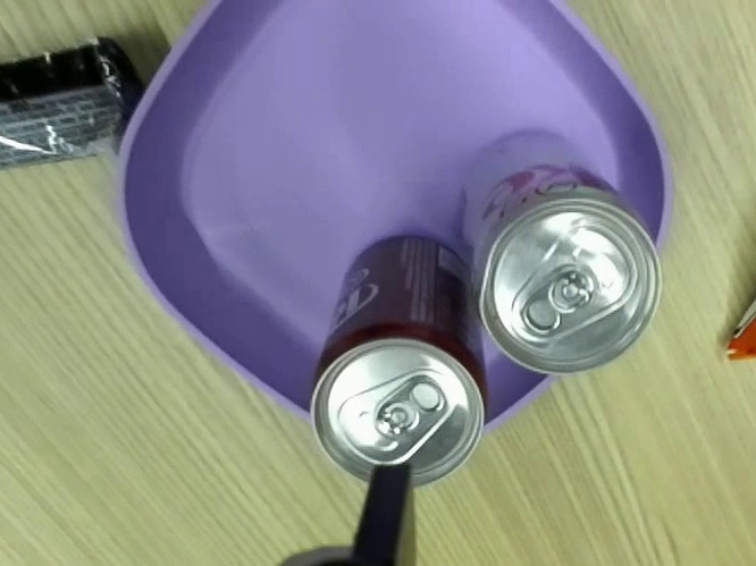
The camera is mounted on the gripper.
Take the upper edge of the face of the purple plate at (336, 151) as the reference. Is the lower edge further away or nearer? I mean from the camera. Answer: Further away.
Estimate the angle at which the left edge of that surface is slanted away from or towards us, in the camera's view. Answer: 8 degrees away.
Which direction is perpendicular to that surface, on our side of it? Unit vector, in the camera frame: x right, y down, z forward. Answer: [-0.09, 0.33, -0.94]
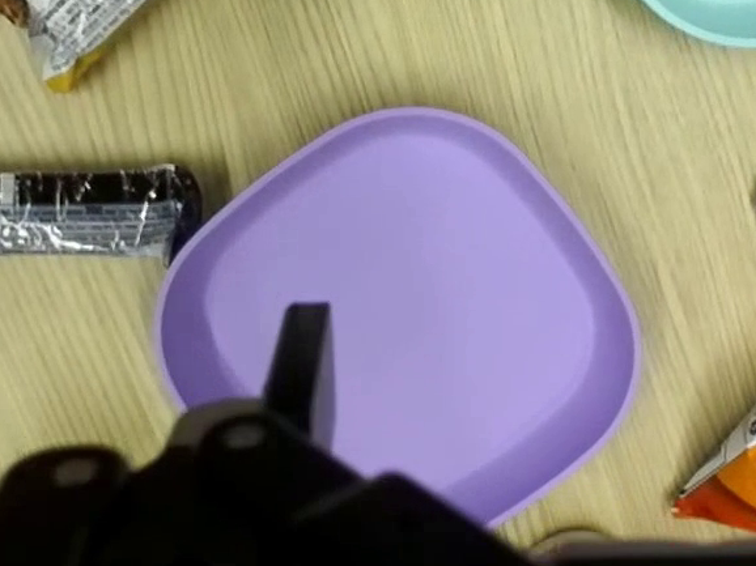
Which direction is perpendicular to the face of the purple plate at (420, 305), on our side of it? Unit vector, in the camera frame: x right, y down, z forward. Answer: [-0.03, 0.32, -0.95]
